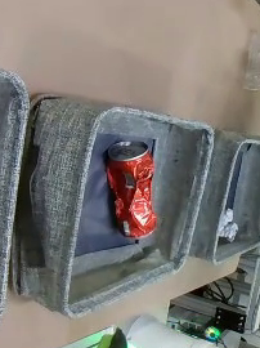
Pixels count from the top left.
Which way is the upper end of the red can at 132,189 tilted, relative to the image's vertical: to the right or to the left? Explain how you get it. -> Ends: upper 124,141; lower 141,237
Result: Left.
